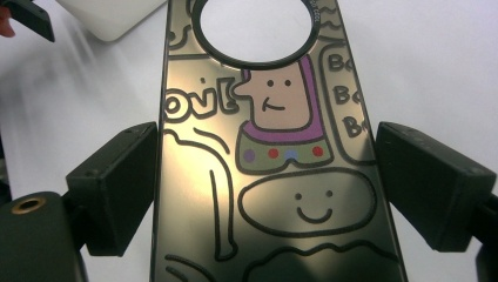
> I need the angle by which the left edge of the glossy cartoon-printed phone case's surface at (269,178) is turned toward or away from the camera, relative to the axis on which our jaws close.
0°
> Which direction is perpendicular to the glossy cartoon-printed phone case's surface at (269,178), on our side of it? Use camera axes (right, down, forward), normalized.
[0.01, -0.26, -0.97]
